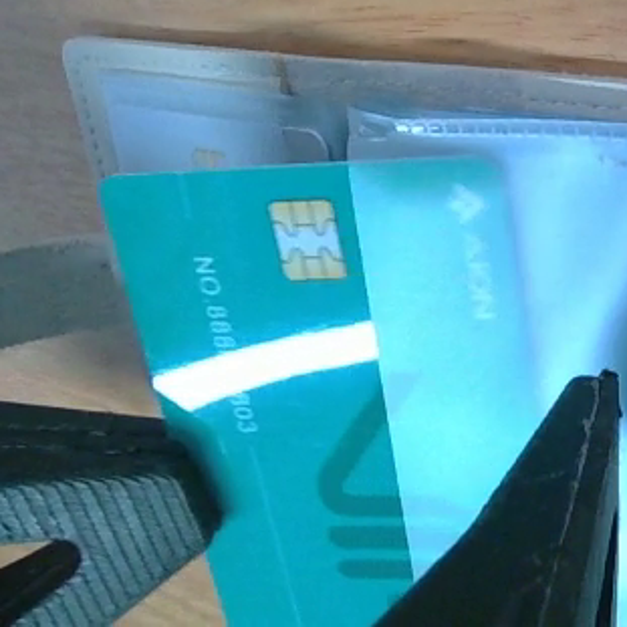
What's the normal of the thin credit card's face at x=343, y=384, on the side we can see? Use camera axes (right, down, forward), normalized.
x=-0.37, y=0.48, z=-0.79
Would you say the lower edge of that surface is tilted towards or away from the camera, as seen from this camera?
away
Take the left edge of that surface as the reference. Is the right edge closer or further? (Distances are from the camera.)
closer
